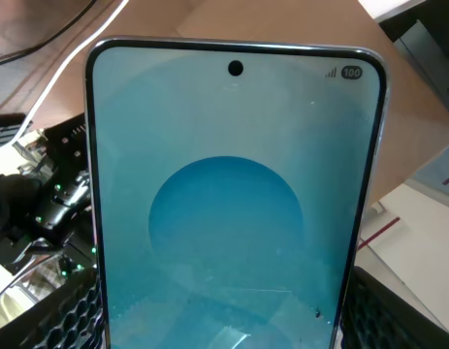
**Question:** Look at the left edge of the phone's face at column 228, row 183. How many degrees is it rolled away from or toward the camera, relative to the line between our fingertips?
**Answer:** 1° away.

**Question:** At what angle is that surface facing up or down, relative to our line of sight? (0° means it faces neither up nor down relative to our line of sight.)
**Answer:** 16° down.

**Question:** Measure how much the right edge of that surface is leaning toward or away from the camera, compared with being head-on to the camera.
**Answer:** 1° away.

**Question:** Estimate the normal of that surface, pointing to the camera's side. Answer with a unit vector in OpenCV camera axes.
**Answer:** [0.01, 0.24, -0.97]

